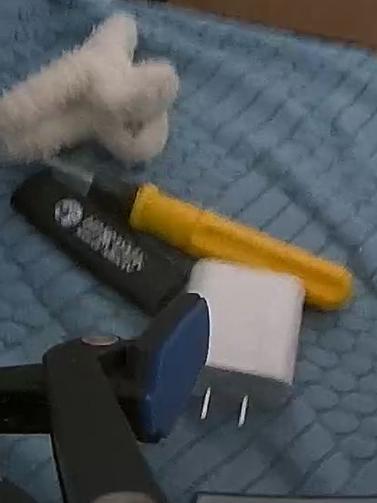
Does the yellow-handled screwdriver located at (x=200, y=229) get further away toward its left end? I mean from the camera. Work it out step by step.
Ends: left (x=49, y=166); right (x=354, y=287)
Axis, right to left (right, down, forward): [-0.90, -0.36, 0.25]
Result: Yes
